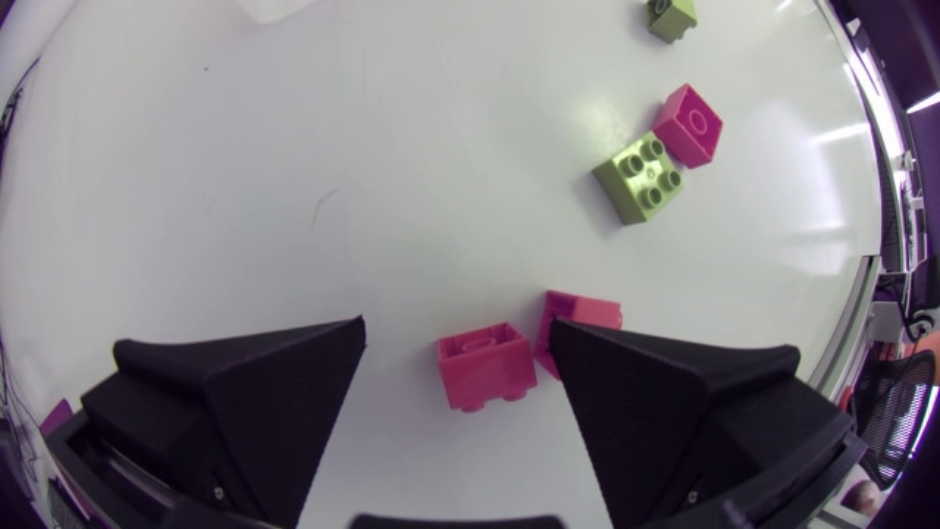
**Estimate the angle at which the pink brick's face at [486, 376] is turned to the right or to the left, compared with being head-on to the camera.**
10° right

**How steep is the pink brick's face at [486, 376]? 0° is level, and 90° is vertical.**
1°

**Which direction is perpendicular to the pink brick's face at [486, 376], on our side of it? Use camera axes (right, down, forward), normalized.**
x=0.12, y=0.03, z=-0.99

